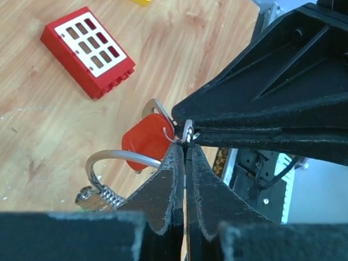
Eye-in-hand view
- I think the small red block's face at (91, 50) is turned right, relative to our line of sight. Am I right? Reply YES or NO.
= YES
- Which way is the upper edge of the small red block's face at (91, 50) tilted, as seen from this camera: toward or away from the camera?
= Away.
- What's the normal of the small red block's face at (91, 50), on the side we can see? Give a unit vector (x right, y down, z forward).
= (0.51, -0.30, -0.81)
